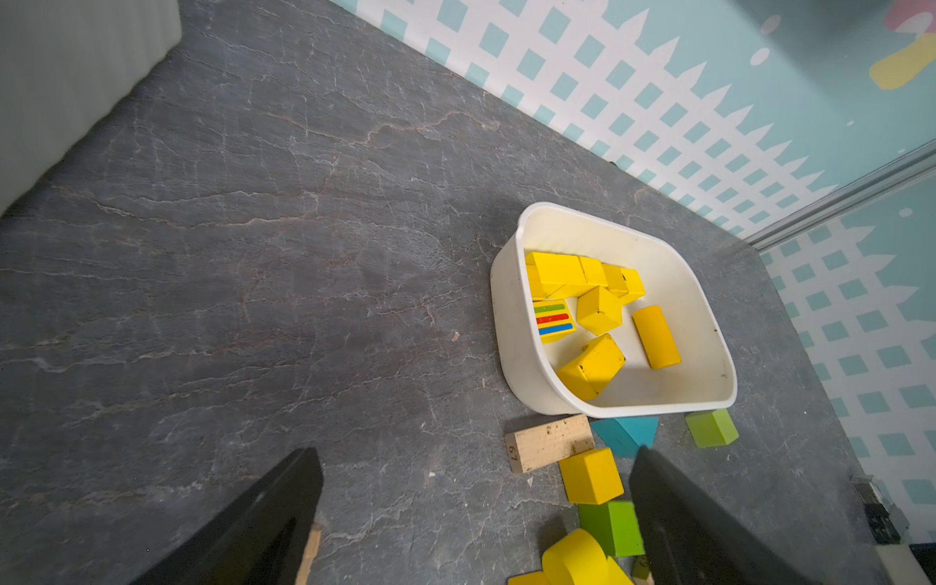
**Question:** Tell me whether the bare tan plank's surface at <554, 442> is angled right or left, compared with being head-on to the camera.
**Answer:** Right.

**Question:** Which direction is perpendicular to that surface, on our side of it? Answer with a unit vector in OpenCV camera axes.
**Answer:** (0.47, -0.43, -0.77)

